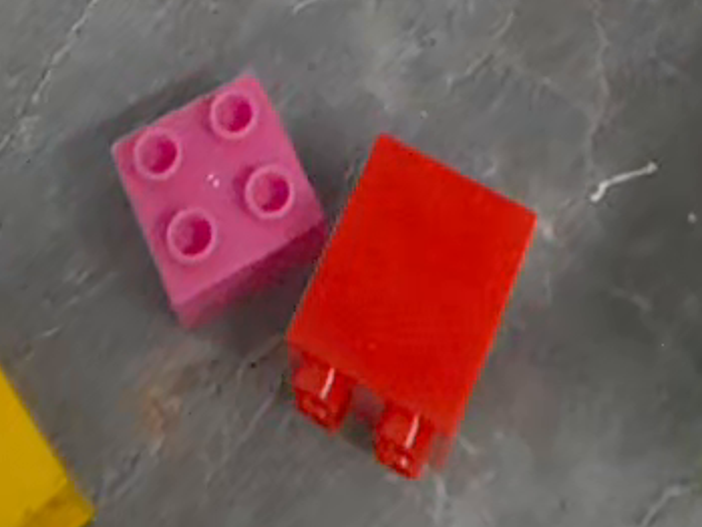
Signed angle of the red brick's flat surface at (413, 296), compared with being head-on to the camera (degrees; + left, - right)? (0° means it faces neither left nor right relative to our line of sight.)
-3
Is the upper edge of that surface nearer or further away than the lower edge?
Further away
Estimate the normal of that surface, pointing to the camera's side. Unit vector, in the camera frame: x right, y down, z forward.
[0.01, -0.26, -0.97]
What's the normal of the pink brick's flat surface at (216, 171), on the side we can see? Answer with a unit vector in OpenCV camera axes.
[-0.01, -0.28, -0.96]
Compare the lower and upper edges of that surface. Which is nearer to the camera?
Lower
